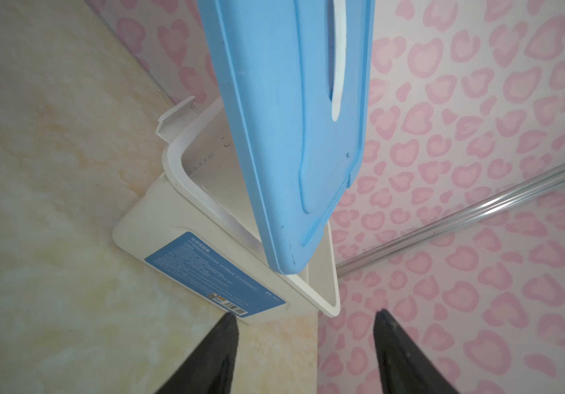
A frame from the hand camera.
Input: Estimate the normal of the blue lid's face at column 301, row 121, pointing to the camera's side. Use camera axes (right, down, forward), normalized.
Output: [0.84, 0.20, -0.51]
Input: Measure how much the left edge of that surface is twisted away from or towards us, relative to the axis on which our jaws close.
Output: 61° towards
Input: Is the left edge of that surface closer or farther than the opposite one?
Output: closer
